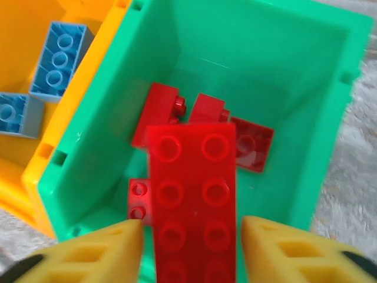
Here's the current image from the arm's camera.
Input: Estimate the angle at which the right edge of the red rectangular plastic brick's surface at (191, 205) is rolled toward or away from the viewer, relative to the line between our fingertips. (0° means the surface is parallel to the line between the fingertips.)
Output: Toward by 2°
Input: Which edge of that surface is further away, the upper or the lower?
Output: Lower
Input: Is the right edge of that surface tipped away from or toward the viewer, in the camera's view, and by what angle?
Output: Toward by 2°
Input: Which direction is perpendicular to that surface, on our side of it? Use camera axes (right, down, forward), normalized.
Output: x=-0.04, y=0.08, z=-1.00
